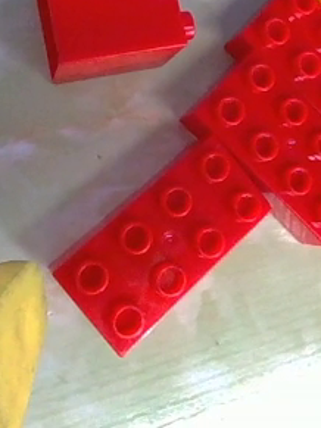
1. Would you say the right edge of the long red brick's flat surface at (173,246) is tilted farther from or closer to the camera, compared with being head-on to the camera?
farther from the camera
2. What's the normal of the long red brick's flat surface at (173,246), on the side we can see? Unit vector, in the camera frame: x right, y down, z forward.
(0.22, -0.02, -0.97)
